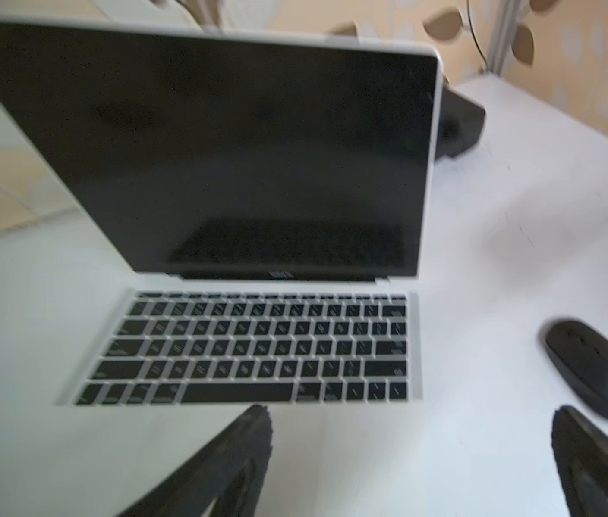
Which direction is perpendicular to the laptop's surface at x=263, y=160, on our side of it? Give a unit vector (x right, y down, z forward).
[-0.20, 0.72, -0.66]

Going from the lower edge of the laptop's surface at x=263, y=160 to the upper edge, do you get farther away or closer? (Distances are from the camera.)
closer

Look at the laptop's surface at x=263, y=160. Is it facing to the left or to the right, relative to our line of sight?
left

